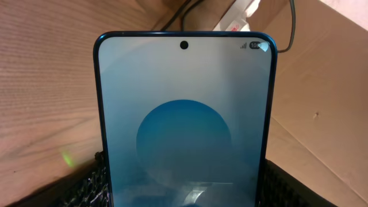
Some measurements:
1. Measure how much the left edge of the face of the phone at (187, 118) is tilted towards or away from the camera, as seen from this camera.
0 degrees
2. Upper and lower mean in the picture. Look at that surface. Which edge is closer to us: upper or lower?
upper
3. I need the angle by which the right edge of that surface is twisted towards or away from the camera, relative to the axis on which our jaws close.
1 degree towards
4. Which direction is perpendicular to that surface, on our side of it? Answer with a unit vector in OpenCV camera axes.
x=-0.02, y=0.23, z=-0.97
